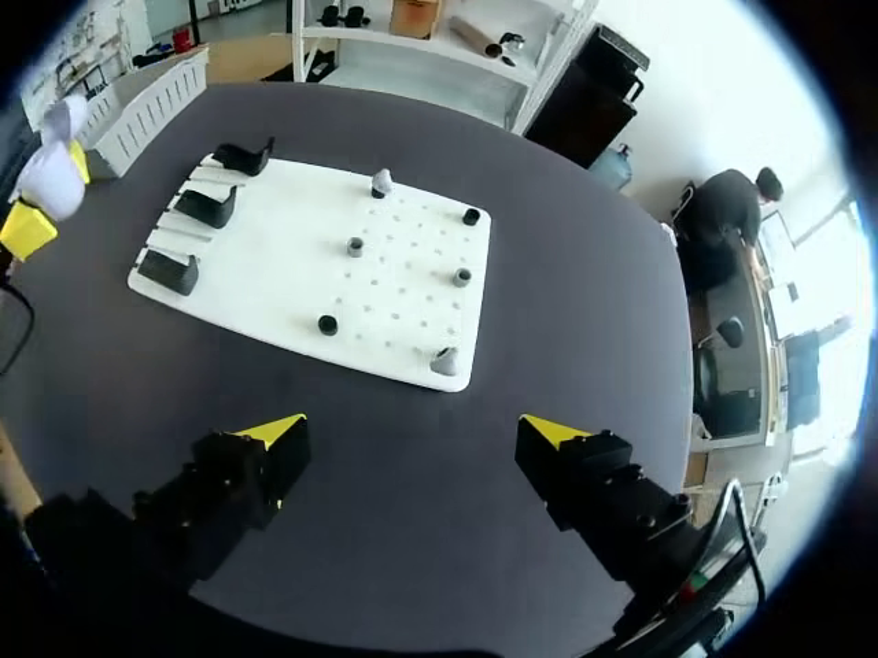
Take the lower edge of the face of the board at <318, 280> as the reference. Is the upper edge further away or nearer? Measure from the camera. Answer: Further away
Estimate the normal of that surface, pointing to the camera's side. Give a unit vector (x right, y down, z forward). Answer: (0.28, -0.28, -0.92)
